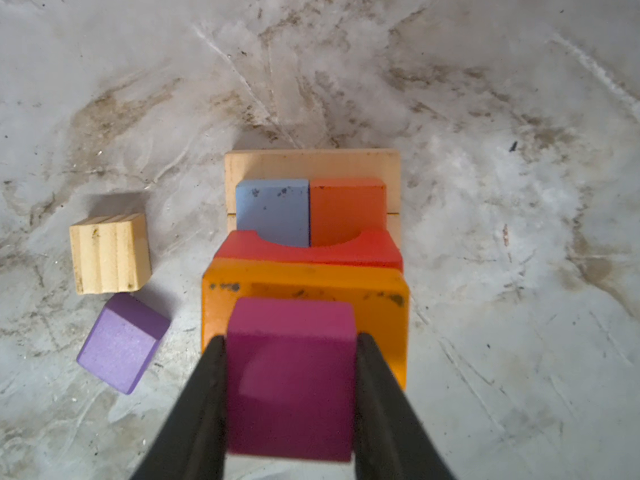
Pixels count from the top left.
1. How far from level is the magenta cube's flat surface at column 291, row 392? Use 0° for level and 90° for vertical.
6 degrees
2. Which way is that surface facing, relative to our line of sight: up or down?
Down
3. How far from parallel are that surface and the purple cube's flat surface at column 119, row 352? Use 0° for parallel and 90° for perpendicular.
7 degrees
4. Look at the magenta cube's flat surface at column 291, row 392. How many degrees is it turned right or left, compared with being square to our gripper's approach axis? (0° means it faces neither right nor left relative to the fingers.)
Left by 2 degrees
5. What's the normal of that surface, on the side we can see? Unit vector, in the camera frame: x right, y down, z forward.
x=0.05, y=0.21, z=-0.98
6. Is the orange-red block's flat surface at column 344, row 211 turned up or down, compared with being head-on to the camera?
Down
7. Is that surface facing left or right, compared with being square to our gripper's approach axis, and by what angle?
Left by 5 degrees
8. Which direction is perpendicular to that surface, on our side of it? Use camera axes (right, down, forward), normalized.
x=0.00, y=0.27, z=-0.96
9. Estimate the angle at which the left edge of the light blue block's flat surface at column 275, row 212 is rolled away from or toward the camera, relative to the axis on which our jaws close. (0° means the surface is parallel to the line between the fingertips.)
Away by 5 degrees
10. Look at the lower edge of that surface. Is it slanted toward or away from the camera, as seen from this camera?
Away
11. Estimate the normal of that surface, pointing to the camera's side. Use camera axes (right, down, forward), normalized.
x=-0.01, y=0.28, z=-0.96
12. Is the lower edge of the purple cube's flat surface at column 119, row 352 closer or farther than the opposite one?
Farther
